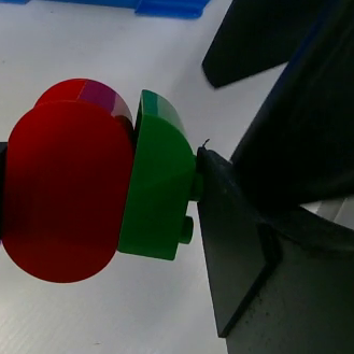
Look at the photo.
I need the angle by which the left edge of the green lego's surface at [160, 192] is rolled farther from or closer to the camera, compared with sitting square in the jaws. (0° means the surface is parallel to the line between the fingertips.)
0 degrees
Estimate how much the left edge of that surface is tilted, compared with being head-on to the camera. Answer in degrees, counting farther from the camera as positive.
-5
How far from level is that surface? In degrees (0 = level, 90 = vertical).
34 degrees
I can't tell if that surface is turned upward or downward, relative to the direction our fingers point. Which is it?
Upward
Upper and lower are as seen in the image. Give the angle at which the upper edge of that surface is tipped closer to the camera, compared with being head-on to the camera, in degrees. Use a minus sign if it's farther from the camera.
25
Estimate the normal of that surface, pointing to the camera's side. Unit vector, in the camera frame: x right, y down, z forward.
(0.12, 0.39, -0.91)
